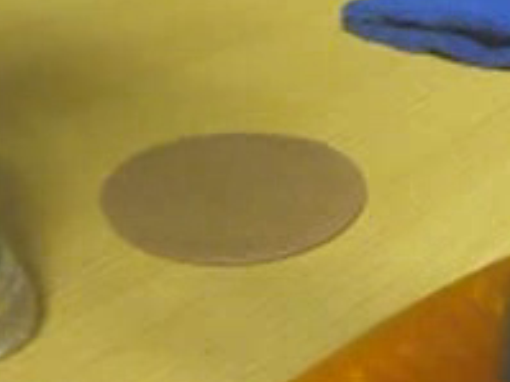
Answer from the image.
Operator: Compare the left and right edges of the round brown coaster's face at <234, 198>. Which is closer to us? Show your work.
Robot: Normal (right, down, forward): x=-0.16, y=-0.82, z=-0.56
Result: the right edge
